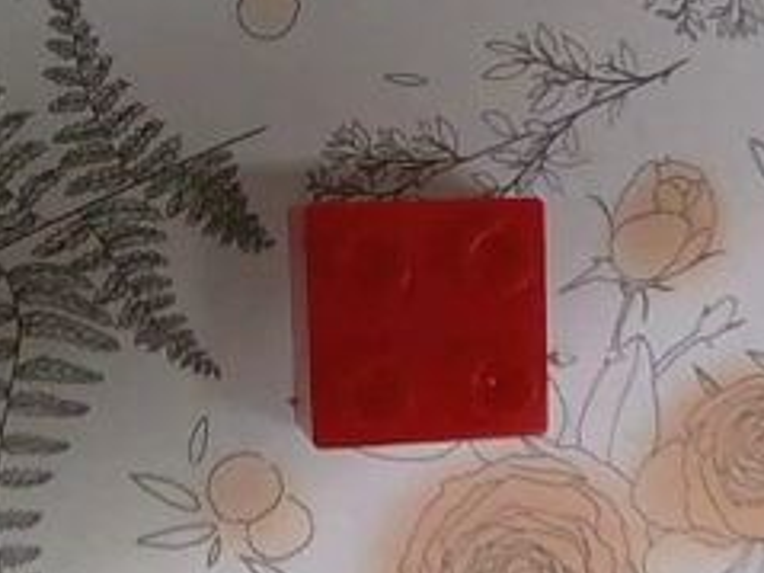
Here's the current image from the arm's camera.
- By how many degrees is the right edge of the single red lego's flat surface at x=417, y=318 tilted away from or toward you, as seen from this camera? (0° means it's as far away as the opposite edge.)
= away by 7 degrees
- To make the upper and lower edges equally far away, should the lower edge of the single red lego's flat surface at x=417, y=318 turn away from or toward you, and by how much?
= turn it toward me by 6 degrees
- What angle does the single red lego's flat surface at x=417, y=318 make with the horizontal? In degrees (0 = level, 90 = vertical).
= 6 degrees
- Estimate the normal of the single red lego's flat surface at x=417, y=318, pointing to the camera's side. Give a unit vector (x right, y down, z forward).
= x=0.09, y=0.09, z=-0.99
